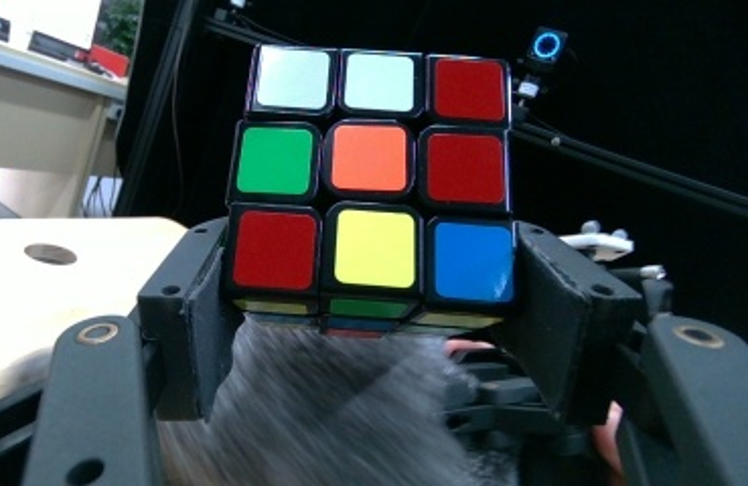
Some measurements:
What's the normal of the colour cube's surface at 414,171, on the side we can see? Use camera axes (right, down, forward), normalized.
(0.11, -0.31, -0.95)
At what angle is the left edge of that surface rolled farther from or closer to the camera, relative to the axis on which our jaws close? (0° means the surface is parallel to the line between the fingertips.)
1° farther
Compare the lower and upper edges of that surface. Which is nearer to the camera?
Lower
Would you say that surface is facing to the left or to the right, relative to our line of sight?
Right
